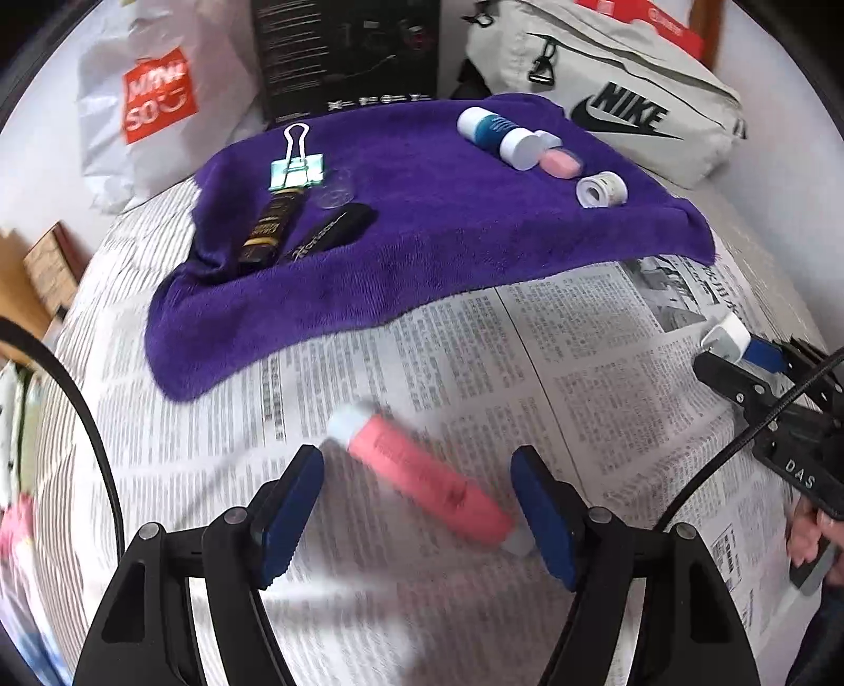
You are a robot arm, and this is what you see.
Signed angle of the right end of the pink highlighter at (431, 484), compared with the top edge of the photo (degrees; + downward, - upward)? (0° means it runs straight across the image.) 38
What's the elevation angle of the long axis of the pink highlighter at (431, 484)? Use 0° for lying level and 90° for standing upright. 3°.
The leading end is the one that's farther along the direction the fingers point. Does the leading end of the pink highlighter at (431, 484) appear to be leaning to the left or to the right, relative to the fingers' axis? Left.
